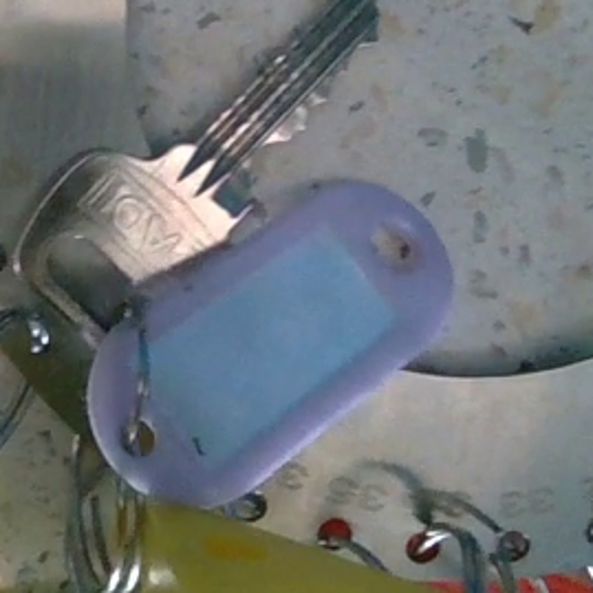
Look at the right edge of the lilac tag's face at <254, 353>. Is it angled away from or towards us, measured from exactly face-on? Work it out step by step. Normal (right, down, forward): [0.32, -0.11, -0.94]
Result: Away from us
